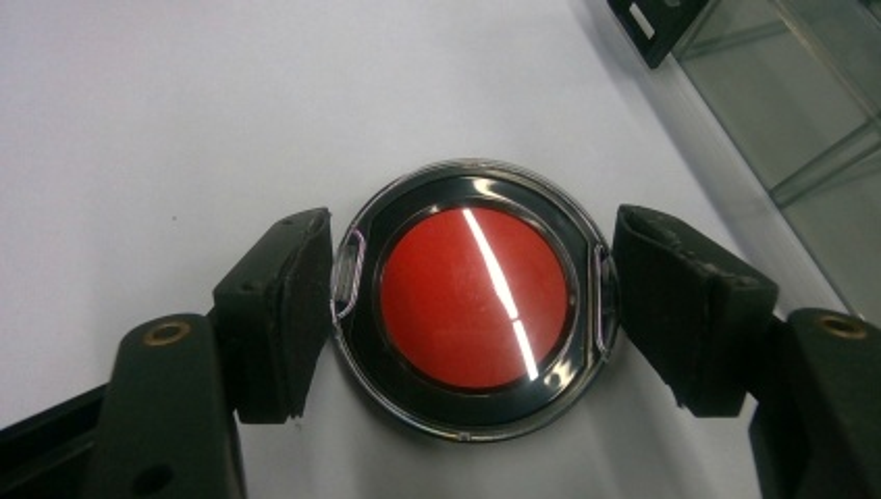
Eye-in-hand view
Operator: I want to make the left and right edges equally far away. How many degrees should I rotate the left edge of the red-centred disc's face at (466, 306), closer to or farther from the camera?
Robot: Turn it 4 deg farther from the camera.
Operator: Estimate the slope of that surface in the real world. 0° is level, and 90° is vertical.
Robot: 2 deg.
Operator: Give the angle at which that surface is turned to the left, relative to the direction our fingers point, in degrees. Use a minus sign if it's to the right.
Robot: 0
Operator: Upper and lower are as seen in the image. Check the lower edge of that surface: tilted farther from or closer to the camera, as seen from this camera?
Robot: Closer.
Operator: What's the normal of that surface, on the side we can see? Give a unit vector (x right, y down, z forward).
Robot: [0.01, -0.33, -0.95]
